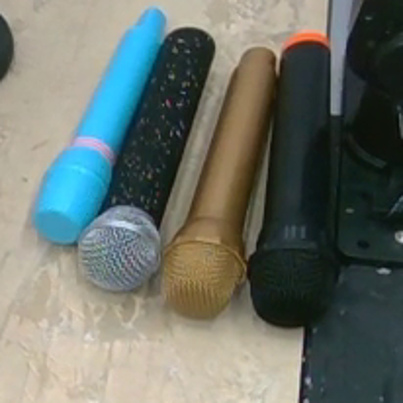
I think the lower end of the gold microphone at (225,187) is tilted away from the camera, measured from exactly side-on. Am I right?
no
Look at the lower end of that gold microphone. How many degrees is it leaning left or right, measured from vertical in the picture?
15° left
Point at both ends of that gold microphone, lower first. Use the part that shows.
(189,317) and (263,48)
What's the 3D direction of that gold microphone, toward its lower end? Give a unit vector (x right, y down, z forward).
x=-0.17, y=0.68, z=-0.71
